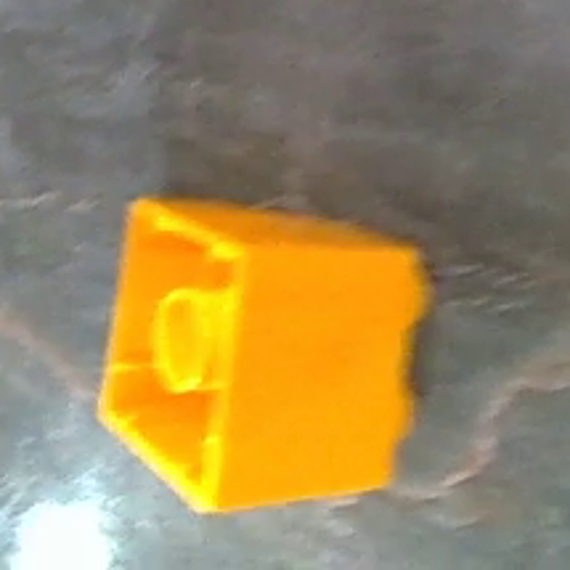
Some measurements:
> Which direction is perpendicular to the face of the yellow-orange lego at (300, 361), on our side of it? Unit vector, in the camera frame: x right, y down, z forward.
[0.56, 0.24, -0.79]
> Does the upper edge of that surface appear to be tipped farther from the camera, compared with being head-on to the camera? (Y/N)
N
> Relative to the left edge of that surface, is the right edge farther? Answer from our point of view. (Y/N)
Y
